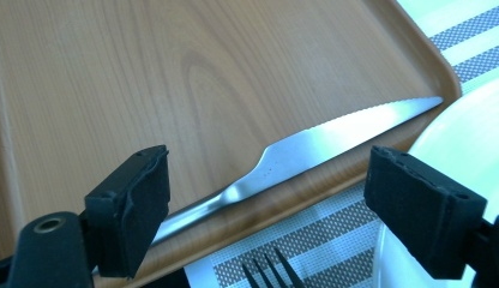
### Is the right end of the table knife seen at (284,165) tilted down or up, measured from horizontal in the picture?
Up

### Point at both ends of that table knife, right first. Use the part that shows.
(433,86) and (150,236)

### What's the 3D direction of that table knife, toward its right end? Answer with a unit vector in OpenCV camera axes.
x=0.88, y=-0.47, z=0.03

